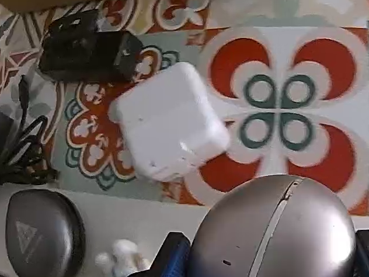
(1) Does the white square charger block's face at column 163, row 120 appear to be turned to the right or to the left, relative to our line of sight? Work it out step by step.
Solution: Normal (right, down, forward): (-0.33, -0.28, -0.90)
Result: Left.
